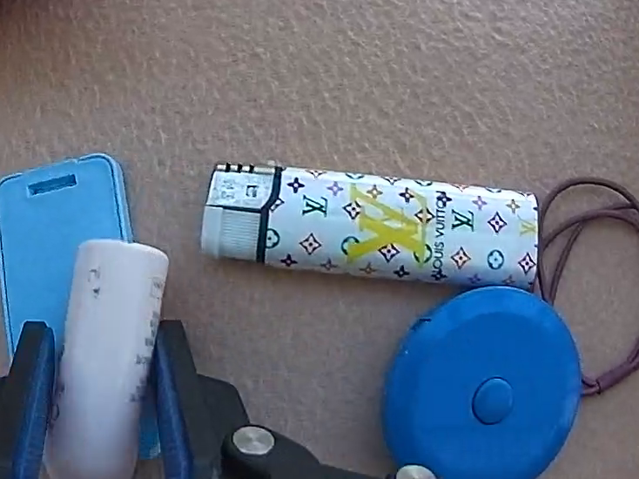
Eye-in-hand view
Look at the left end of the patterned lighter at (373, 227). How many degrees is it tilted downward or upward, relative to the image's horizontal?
6° up.

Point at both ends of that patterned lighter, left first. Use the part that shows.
(203, 210) and (539, 243)

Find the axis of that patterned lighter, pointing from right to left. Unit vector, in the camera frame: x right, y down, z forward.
[-0.99, -0.10, -0.03]

